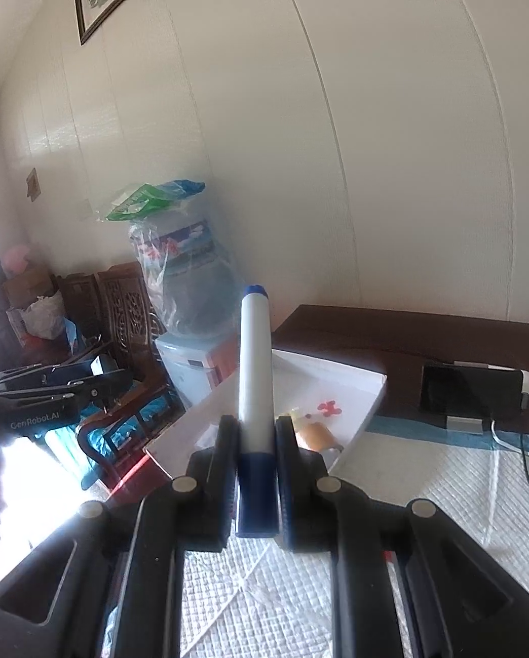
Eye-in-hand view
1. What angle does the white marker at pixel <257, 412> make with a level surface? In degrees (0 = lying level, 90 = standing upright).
18°.
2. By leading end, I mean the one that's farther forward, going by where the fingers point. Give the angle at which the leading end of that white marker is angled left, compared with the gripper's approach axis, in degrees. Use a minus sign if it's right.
1
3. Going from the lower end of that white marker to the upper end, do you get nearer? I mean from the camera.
No.
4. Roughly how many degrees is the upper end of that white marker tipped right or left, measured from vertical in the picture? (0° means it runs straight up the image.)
1° left.
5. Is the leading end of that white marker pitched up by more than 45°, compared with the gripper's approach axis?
No.
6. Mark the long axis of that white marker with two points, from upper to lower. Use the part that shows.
<255, 285> and <258, 537>
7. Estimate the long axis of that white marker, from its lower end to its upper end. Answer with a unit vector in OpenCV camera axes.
[-0.03, -0.70, 0.71]
